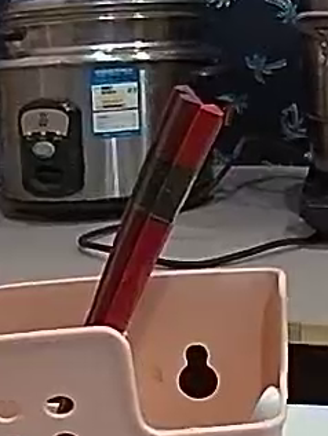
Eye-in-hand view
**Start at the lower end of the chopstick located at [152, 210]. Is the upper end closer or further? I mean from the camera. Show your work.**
Ends: upper [204, 93]; lower [104, 330]
Axis, lower to upper (right, down, forward): (0.35, -0.89, -0.29)
Result: closer

